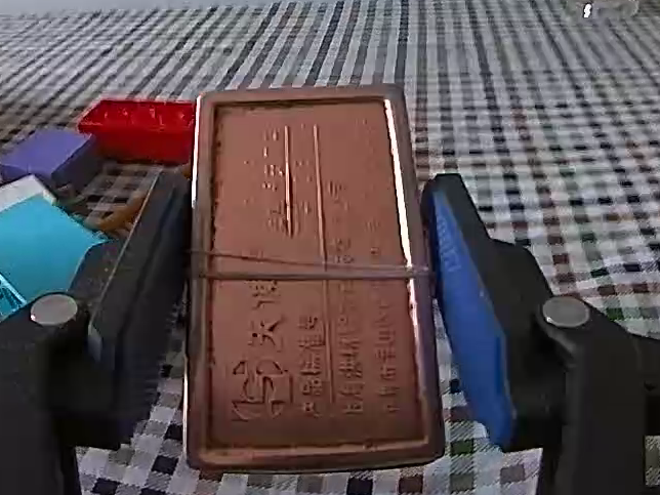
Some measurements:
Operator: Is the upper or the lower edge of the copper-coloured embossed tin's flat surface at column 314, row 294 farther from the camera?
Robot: Upper
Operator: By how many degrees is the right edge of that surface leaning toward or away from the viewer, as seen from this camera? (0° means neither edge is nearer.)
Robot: Away by 1 degree
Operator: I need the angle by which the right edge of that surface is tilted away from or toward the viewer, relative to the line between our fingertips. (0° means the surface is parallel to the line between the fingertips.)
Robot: 0 degrees
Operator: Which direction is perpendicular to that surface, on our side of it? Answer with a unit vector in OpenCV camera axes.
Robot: [0.03, -0.36, -0.93]
